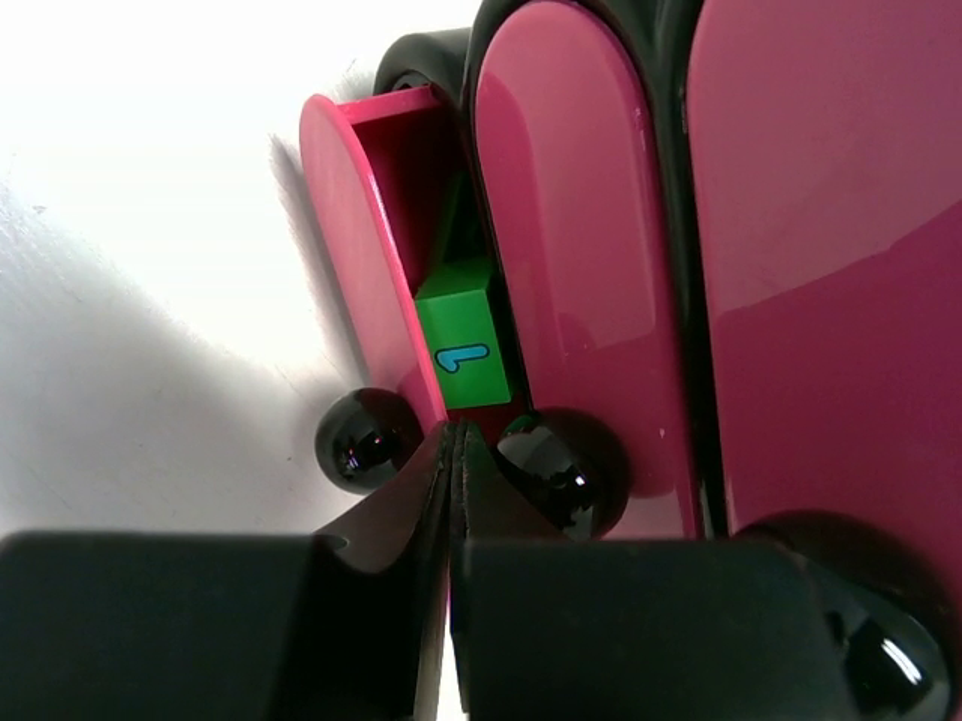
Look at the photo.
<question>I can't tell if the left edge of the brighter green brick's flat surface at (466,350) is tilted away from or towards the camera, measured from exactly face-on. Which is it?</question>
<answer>away</answer>
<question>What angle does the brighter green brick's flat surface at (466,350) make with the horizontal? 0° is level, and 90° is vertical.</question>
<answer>44 degrees</answer>
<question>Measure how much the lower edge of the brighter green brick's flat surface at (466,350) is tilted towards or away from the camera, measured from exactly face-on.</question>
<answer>away by 29 degrees</answer>
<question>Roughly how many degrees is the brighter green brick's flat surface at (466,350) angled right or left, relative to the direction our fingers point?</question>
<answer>left by 12 degrees</answer>
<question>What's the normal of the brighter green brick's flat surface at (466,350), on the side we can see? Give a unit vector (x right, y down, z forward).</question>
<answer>x=-0.20, y=0.48, z=-0.85</answer>
